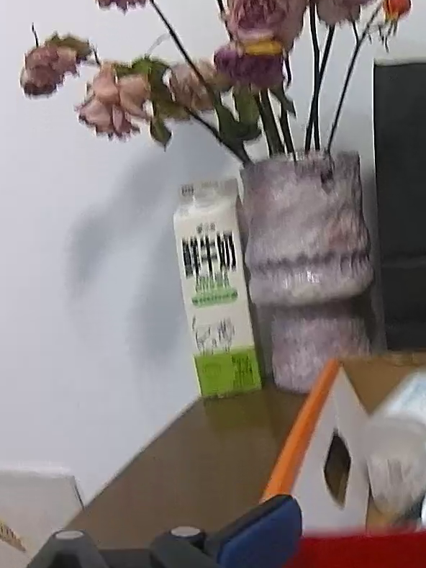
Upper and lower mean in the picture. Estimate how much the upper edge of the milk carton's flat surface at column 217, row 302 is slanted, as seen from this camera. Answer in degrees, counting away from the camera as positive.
-8

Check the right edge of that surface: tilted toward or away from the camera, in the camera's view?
Toward.

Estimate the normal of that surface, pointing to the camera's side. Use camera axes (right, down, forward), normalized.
x=-0.18, y=0.10, z=-0.98

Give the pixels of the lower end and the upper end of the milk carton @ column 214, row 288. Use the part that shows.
column 229, row 394 and column 206, row 182

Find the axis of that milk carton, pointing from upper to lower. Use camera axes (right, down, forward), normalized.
x=0.13, y=0.99, z=0.07

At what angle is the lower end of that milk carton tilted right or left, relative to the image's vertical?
6° right.

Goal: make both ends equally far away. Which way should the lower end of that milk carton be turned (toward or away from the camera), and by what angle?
Turn it 5° toward the camera.

